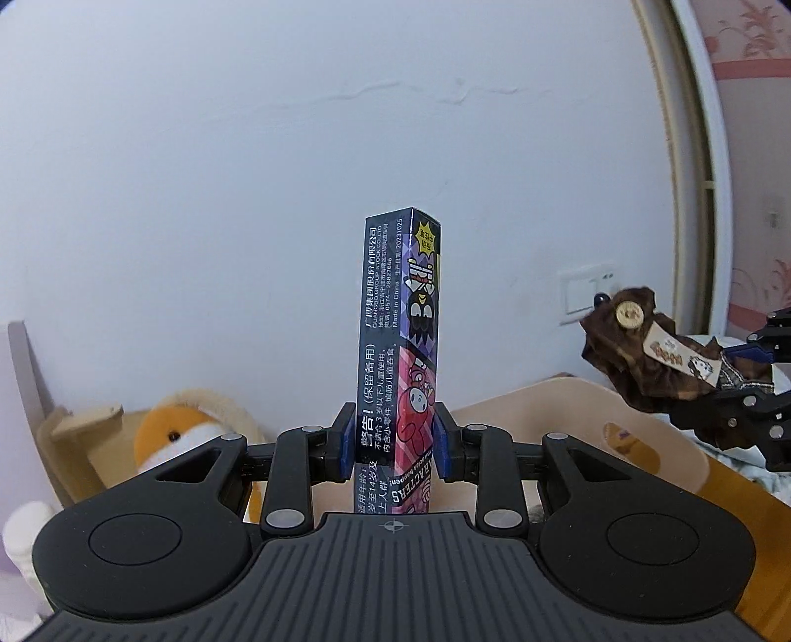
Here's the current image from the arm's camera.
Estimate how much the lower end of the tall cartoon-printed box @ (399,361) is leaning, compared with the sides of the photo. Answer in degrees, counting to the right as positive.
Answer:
-2
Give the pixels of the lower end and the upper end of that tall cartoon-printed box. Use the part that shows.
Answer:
(394,514) and (403,207)
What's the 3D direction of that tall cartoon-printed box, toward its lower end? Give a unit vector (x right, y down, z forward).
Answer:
[-0.03, 0.99, -0.12]
